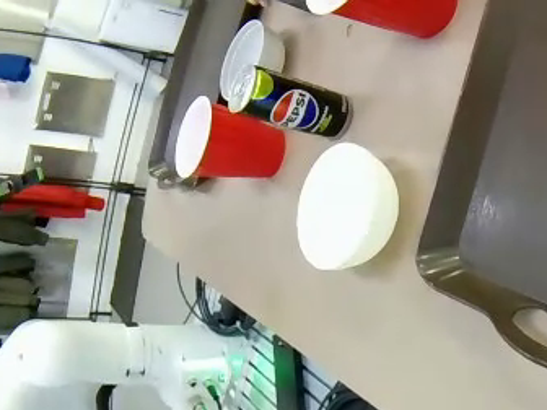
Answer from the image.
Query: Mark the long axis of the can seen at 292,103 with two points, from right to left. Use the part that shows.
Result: 349,122 and 235,87
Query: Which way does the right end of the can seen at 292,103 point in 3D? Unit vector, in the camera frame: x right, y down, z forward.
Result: [0.86, 0.18, 0.48]
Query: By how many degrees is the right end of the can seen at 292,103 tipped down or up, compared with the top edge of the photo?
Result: 17 degrees down
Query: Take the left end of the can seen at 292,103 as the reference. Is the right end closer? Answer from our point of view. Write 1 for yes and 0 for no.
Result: 0
